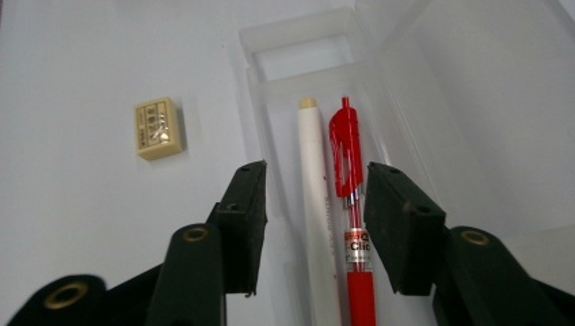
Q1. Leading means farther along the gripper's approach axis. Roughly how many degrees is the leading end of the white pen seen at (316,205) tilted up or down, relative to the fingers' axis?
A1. 53° up.

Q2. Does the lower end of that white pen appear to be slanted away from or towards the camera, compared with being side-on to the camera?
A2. Towards the camera.

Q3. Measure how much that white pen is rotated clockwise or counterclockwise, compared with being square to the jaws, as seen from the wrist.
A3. 4° counterclockwise.

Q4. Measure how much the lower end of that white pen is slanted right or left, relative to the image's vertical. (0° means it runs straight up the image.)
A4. 5° right.

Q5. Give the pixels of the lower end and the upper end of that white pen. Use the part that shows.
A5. (327,325) and (307,98)

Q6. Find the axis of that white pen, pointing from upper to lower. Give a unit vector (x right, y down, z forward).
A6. [0.05, 0.94, -0.33]

